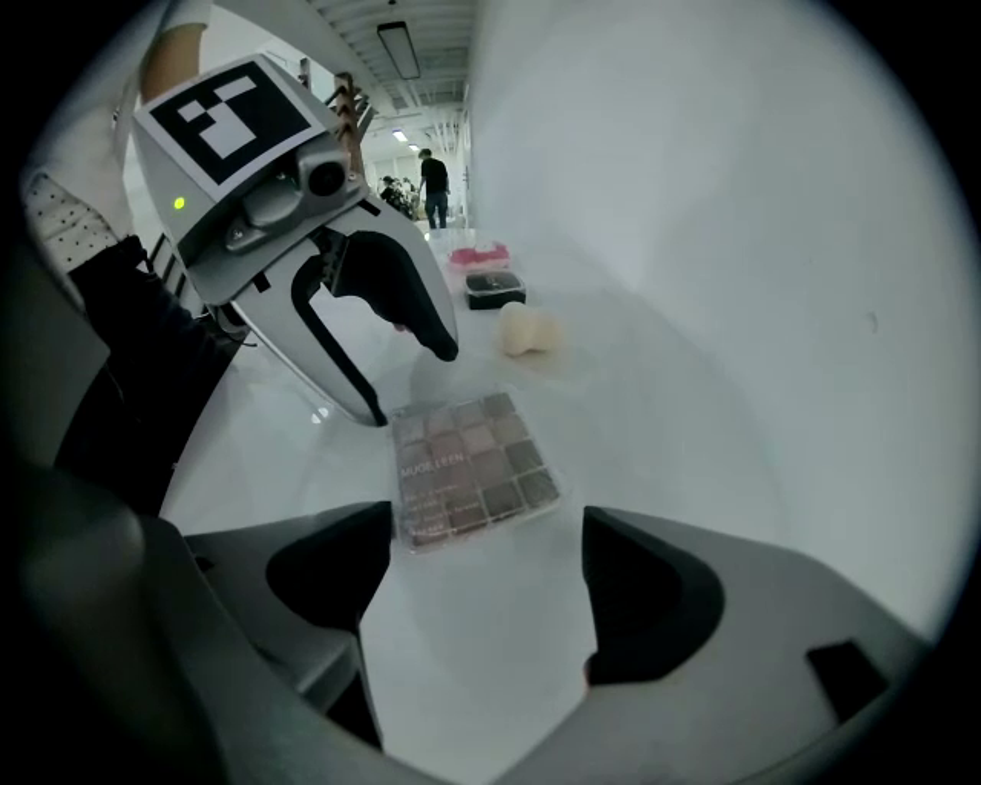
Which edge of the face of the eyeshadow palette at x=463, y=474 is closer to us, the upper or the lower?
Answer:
the lower edge
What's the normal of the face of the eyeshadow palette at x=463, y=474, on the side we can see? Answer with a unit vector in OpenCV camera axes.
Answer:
x=-0.03, y=-0.65, z=-0.76
